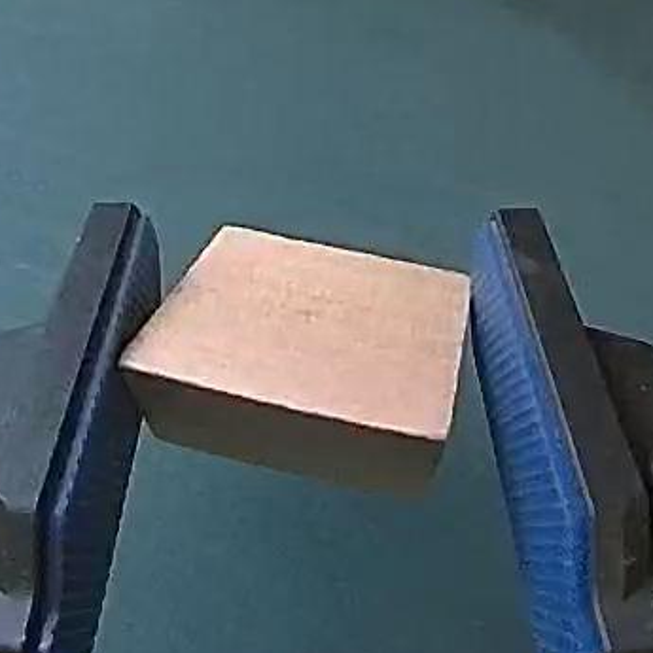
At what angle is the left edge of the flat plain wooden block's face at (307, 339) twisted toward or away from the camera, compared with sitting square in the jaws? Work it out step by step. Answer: Normal (right, down, forward): (0.11, -0.74, -0.67)
Line between the fingertips: (1.00, 0.00, 0.02)
Result: 6° toward the camera
